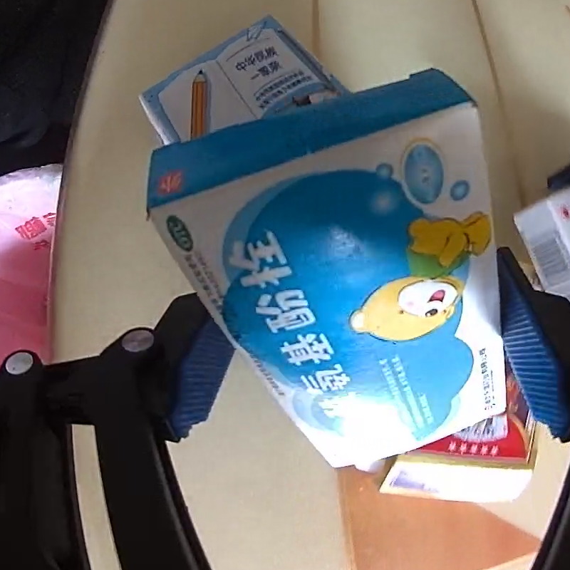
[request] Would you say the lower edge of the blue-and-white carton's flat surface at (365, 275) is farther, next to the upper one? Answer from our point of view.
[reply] Yes.
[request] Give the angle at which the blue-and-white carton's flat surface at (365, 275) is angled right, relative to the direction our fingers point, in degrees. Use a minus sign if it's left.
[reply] 14
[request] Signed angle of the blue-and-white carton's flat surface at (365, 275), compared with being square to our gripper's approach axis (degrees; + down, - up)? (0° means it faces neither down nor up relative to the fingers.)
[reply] 5
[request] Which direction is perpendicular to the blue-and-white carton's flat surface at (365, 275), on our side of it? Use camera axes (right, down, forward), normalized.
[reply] x=0.08, y=0.61, z=-0.79
